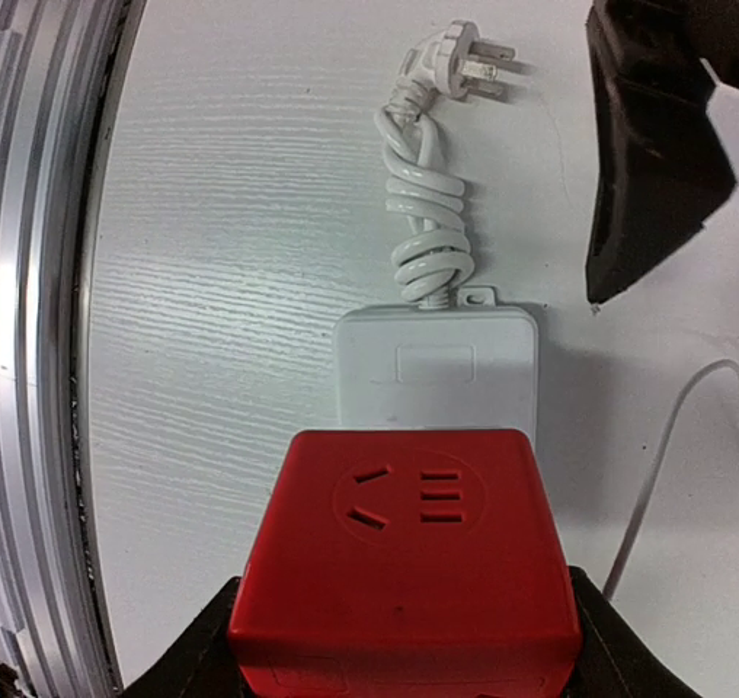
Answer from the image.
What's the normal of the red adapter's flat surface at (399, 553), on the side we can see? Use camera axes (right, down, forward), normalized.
[-0.03, -0.91, -0.41]
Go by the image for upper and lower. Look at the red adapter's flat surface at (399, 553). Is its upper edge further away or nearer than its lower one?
Further away
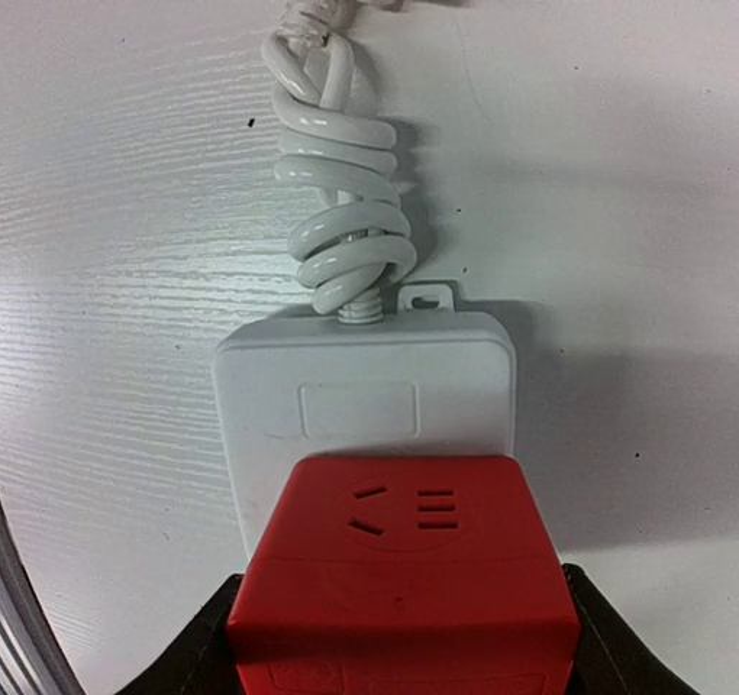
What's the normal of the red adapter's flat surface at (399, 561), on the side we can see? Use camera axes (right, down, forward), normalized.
[-0.03, -0.96, -0.27]
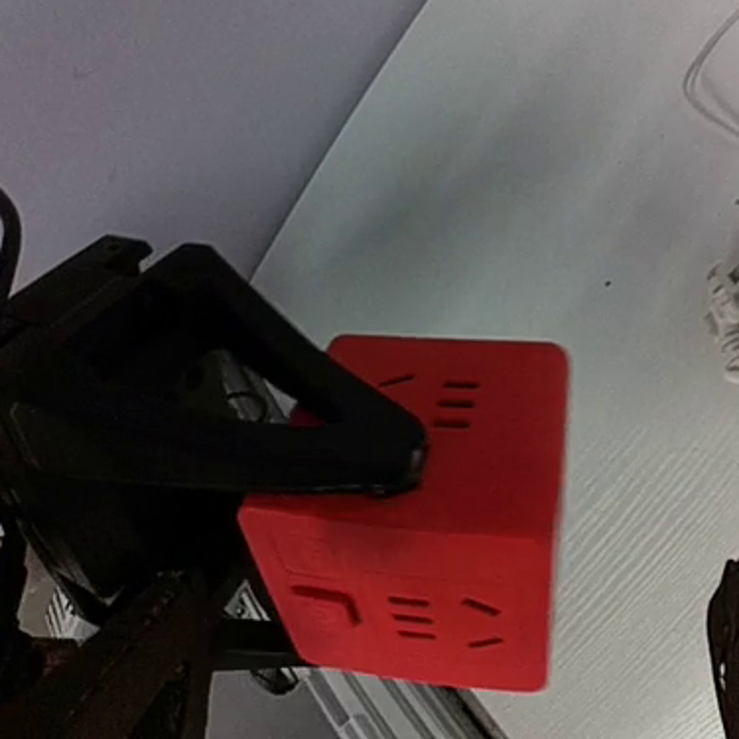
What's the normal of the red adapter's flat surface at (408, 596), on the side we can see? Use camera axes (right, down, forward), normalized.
[-0.29, 0.57, -0.77]
